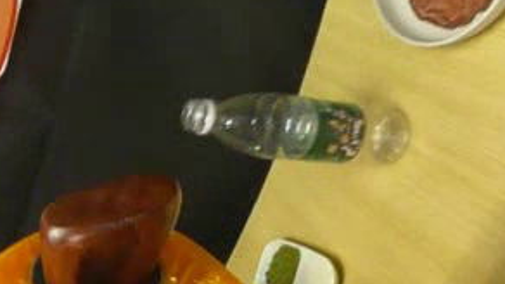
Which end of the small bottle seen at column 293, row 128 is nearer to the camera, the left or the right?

The left end.

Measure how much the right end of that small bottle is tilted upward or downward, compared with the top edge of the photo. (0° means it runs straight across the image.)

7 degrees downward.

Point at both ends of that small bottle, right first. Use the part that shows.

column 403, row 139 and column 182, row 114

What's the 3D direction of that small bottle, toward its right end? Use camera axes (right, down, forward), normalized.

(0.91, 0.14, 0.39)

